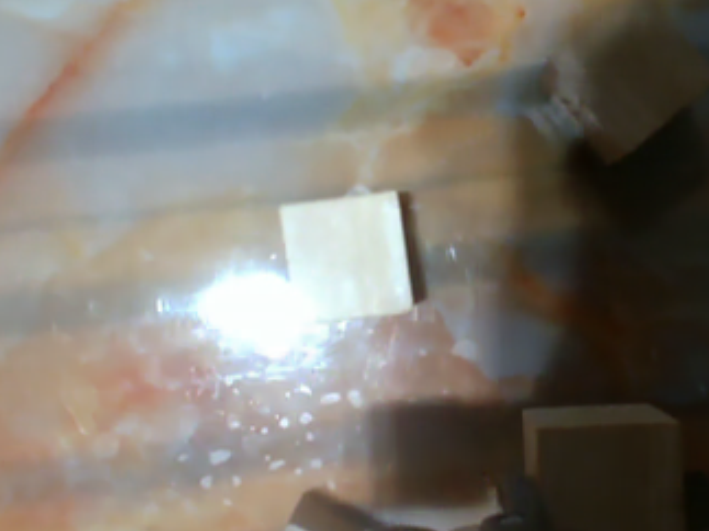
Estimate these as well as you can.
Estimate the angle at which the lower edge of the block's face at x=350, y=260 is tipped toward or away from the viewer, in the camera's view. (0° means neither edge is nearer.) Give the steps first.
Normal (right, down, forward): [-0.06, 0.00, -1.00]
Result: 0°.
